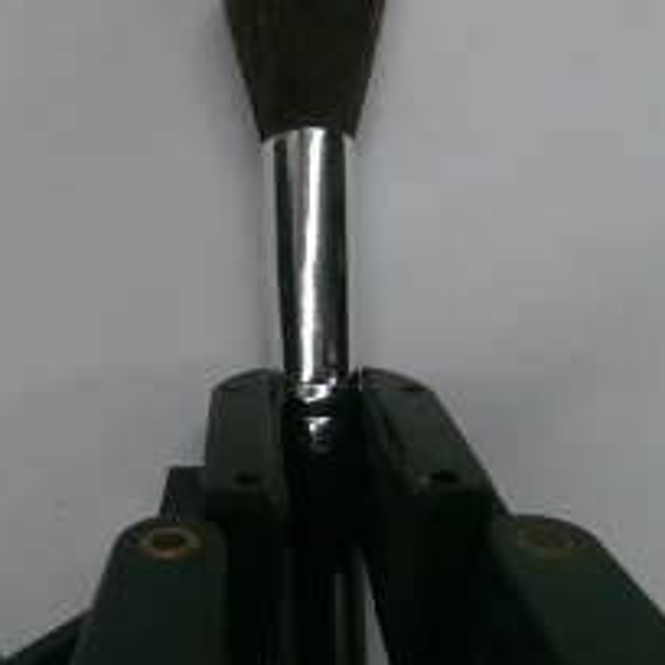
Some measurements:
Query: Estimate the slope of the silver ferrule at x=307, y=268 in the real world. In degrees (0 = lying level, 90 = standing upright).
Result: 4 deg
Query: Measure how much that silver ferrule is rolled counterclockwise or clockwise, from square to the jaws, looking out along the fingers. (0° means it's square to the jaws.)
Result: 2 deg counterclockwise
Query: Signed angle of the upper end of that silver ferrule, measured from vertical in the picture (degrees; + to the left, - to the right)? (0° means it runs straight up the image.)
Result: 2
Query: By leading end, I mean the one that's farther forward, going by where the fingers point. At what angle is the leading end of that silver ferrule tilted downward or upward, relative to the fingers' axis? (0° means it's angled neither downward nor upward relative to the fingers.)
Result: 74 deg upward
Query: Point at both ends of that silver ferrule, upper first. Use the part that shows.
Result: x=302, y=128 and x=312, y=399
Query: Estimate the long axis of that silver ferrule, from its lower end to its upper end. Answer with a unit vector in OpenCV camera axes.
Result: (-0.04, -1.00, 0.06)
